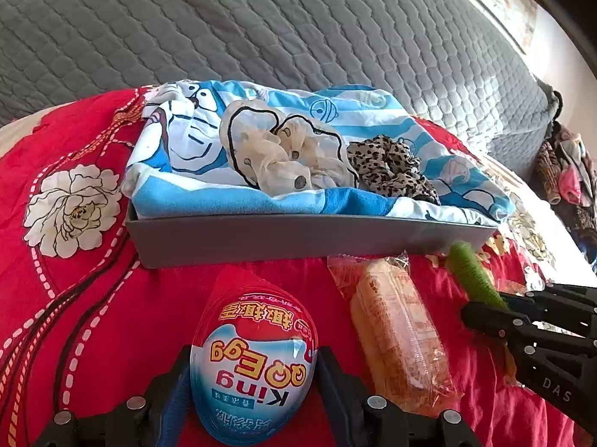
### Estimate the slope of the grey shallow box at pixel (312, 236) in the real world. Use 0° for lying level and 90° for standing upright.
1 degree

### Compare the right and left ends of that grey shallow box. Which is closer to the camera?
Left

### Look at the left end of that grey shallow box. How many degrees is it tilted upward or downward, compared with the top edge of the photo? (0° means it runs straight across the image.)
1 degree down

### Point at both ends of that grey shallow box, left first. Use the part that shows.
(126, 248) and (494, 241)

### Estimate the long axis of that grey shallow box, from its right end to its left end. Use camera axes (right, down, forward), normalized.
x=-0.94, y=0.02, z=-0.34

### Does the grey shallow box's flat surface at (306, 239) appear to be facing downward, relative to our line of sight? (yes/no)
Yes

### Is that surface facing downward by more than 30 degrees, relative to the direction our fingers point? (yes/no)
Yes

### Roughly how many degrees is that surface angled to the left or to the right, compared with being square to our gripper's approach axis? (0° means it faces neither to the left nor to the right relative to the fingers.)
13 degrees right

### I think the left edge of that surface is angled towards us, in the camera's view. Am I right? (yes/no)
Yes

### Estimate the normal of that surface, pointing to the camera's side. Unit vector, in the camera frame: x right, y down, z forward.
x=0.26, y=0.69, z=-0.68

